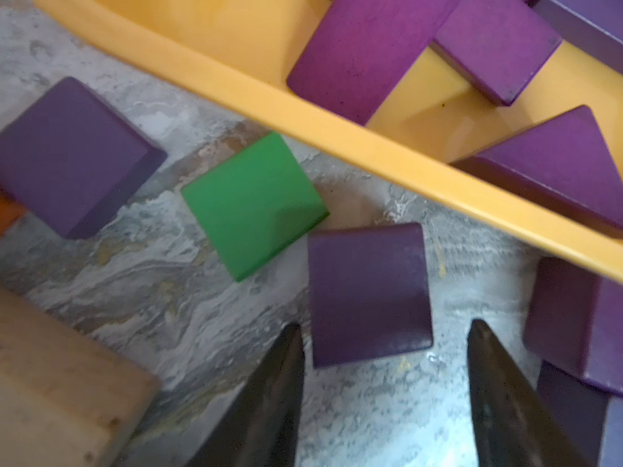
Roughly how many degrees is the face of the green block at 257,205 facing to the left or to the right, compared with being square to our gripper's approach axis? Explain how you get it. Normal (right, down, forward): [0.03, 0.04, -1.00]
Fingers: [0.16, -0.67, 0.73]
Result: 17° to the right
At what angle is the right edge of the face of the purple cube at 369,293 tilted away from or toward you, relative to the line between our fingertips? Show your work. Normal (right, down, forward): [-0.01, 0.03, -1.00]
Line between the fingertips: [0.98, 0.02, -0.19]
Result: 11° away from me
